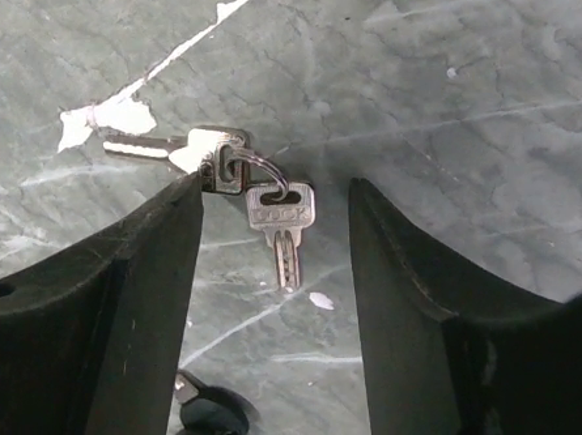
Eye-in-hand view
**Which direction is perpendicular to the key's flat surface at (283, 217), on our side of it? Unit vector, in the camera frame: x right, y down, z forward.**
x=-0.02, y=0.68, z=-0.73

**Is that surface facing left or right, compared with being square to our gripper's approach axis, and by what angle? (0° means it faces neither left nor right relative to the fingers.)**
1 deg left

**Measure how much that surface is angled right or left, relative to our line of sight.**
3 deg left

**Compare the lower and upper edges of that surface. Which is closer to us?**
upper

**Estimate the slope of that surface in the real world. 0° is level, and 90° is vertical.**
11 deg

